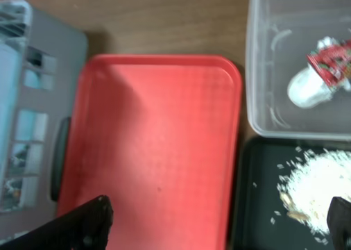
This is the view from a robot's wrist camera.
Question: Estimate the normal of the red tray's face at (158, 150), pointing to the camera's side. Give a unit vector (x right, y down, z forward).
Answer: x=-0.41, y=-0.10, z=-0.91

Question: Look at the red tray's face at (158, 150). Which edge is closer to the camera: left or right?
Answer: Right.

